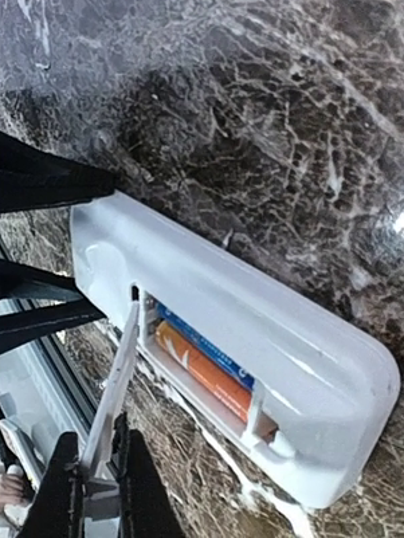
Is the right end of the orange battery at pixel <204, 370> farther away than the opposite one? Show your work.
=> Ends: right <253, 413>; left <156, 327>
Axis, left to right (right, down, forward): x=0.60, y=0.38, z=-0.70
Result: nope
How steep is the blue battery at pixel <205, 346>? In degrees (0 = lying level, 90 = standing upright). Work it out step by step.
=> Ends: left <157, 306>; right <253, 387>
Axis, right to left (right, down, forward): x=-0.59, y=-0.37, z=0.71
Up: x=-0.76, y=0.32, z=-0.57
Result: 4 degrees
